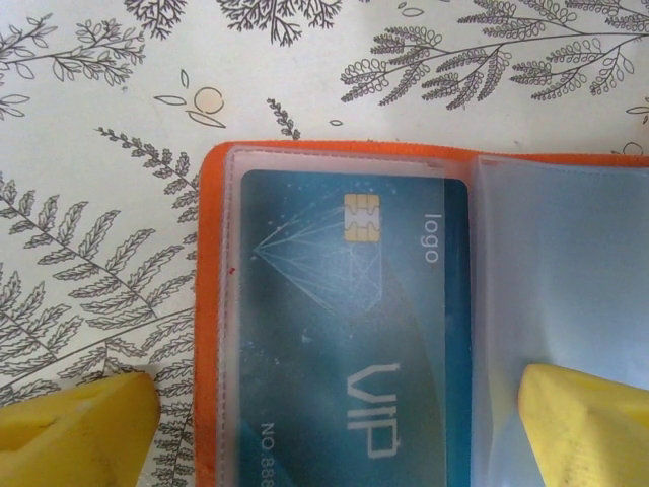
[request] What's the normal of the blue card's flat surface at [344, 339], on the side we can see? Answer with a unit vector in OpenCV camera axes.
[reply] (0.14, -0.08, -0.99)
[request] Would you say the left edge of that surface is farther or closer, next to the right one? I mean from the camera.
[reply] Closer.
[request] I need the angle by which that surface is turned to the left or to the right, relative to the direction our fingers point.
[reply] Right by 11 degrees.
